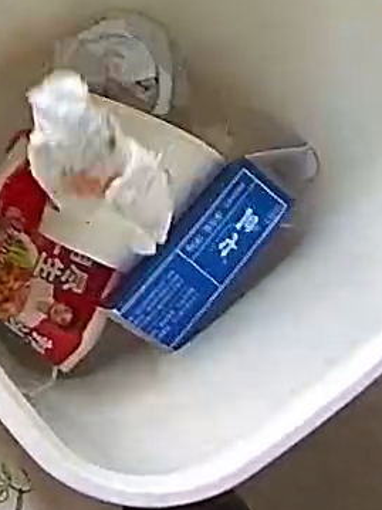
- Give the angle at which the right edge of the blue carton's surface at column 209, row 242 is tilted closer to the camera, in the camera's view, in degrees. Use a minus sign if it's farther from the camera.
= -20
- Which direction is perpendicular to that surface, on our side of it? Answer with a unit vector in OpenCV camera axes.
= (0.32, 0.18, -0.93)
